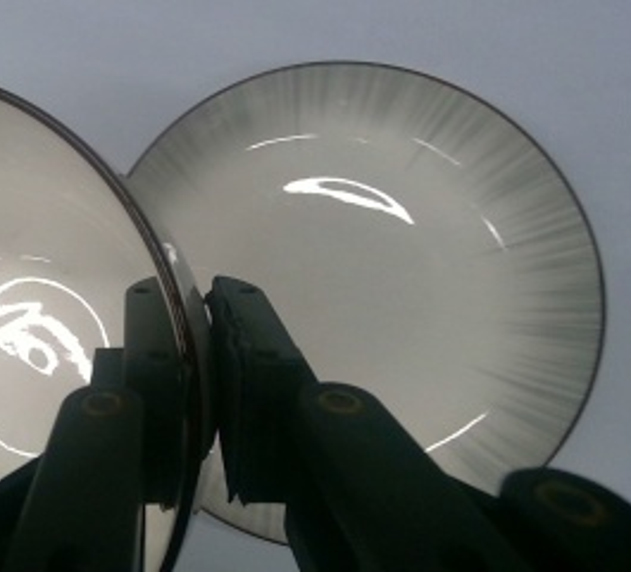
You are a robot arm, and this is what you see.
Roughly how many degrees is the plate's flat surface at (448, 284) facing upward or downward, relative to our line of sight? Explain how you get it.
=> Normal (right, down, forward): x=-0.15, y=0.17, z=-0.97
Result: Downward by 10°
